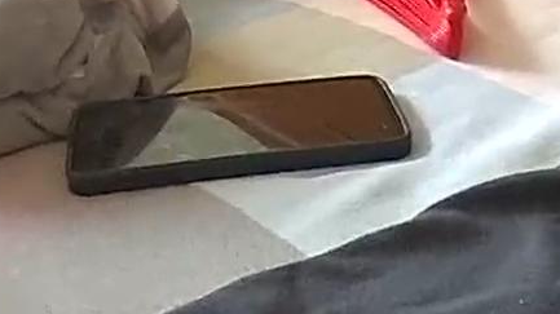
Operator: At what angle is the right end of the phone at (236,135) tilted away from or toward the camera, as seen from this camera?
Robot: away from the camera by 4 deg
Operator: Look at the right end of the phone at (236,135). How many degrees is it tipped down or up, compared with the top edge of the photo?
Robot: up by 7 deg
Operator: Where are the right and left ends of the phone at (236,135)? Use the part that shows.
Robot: (412,115) and (62,159)
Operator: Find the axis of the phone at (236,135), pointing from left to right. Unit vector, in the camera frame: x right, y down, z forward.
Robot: [0.99, -0.12, 0.11]
